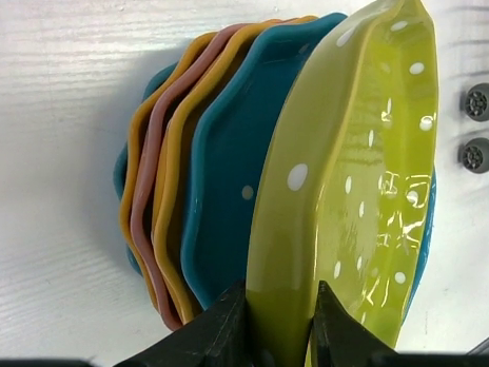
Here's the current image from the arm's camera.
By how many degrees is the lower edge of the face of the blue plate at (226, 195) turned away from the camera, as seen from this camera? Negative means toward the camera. 4
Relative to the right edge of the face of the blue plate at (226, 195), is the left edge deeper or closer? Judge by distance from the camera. Closer.
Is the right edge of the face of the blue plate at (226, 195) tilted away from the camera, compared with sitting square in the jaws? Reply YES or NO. YES
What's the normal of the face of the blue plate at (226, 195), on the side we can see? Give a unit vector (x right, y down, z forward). [0.45, 0.04, -0.89]
